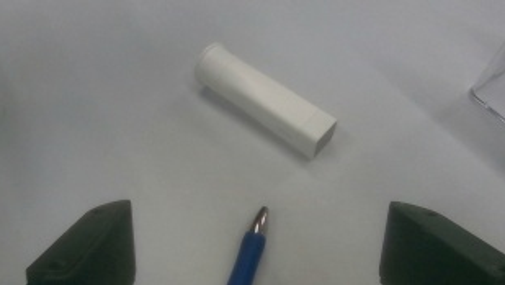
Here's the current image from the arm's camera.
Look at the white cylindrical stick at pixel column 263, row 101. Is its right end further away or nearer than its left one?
Nearer
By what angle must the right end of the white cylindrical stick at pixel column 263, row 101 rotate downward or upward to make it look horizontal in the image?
Turn it 33° up
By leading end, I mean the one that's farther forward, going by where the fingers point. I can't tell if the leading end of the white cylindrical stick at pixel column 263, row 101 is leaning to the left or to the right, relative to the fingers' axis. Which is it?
Left
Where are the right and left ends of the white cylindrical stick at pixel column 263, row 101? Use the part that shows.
column 327, row 142 and column 199, row 58
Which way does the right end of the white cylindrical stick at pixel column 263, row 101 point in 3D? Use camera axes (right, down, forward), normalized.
(0.76, 0.54, -0.36)
